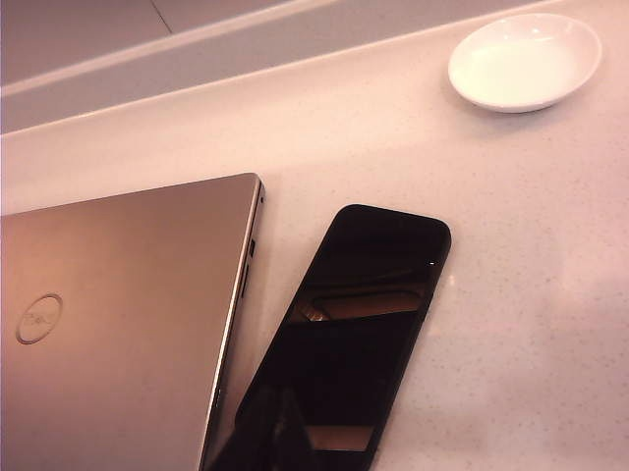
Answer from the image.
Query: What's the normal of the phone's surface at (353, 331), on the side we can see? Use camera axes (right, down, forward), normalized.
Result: x=-0.32, y=-0.53, z=-0.78
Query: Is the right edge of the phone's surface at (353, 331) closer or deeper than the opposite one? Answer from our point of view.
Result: closer
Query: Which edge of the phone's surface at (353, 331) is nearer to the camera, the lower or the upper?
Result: lower
